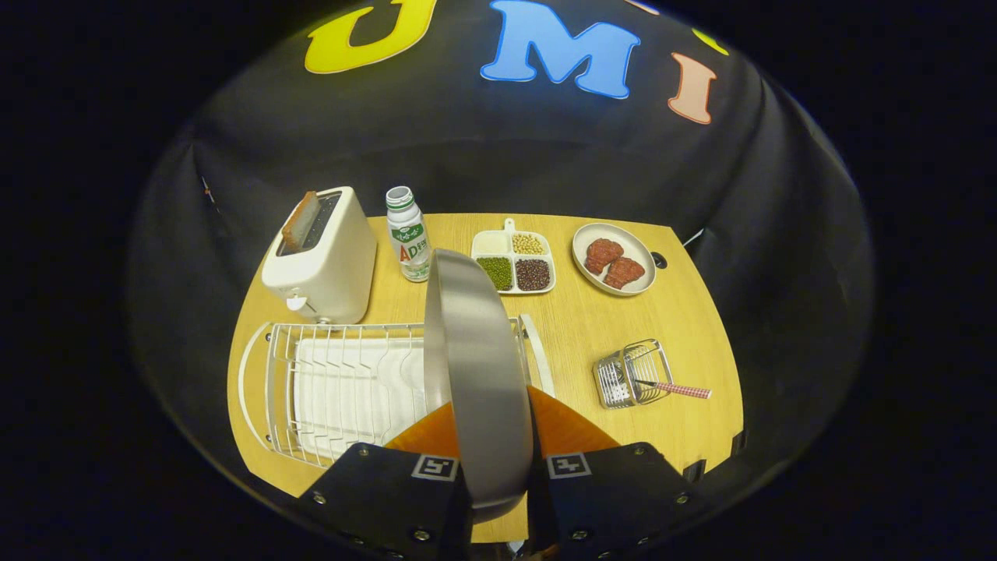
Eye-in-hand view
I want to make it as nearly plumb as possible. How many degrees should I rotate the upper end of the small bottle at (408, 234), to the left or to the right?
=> turn it 1 deg left
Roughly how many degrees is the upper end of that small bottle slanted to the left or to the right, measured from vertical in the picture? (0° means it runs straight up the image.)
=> 13 deg left
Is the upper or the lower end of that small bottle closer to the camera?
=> upper
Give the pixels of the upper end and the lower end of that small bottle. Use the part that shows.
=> (398, 186) and (420, 281)
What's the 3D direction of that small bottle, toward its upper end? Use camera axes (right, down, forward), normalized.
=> [0.05, -0.70, -0.72]
